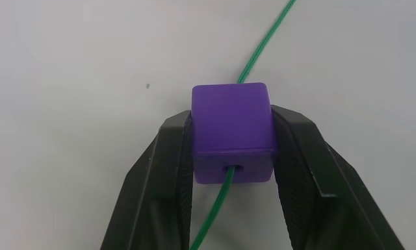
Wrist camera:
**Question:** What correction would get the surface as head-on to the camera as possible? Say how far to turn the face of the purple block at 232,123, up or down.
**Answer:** turn it 27° down

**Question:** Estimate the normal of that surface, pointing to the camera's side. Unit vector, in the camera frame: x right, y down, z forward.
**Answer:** [-0.06, -0.45, -0.89]

